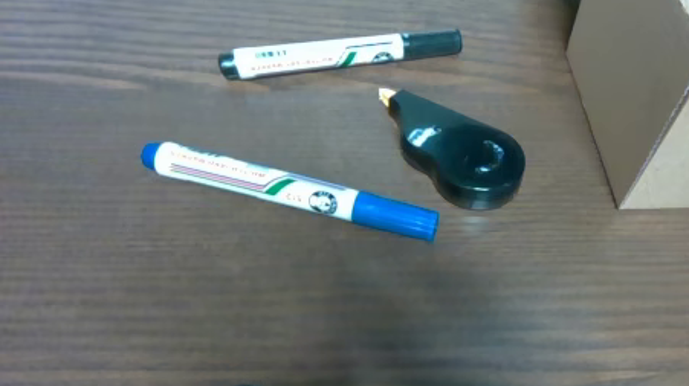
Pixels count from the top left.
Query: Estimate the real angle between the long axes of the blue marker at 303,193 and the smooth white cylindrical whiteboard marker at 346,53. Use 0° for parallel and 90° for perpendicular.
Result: 32 deg
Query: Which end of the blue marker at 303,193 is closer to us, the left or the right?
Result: right
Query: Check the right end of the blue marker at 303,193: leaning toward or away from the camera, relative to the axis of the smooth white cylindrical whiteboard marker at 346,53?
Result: toward
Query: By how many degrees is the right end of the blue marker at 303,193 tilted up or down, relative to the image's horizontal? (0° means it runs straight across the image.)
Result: 14 deg down
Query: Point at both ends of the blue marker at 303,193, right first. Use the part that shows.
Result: 437,227 and 142,152
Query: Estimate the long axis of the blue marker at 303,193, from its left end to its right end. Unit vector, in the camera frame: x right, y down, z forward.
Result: [0.93, 0.24, -0.27]
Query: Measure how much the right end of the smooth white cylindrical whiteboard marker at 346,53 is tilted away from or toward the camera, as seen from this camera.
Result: 7 deg away
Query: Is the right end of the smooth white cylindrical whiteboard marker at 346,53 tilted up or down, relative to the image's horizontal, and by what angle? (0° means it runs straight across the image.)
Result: 6 deg up
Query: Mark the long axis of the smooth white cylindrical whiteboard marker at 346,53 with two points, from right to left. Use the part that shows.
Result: 461,41 and 218,66
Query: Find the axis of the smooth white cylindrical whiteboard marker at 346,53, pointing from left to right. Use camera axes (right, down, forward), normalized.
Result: [0.98, -0.20, 0.07]
